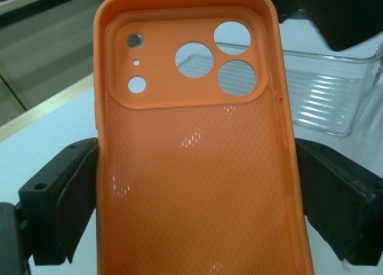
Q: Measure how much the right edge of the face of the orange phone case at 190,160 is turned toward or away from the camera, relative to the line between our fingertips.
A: 0°
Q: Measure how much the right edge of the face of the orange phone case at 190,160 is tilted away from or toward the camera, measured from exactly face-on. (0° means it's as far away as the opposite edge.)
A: 5° away from the camera
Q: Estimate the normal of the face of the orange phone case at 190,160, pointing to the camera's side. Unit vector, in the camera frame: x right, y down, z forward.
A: (0.09, -0.16, -0.98)
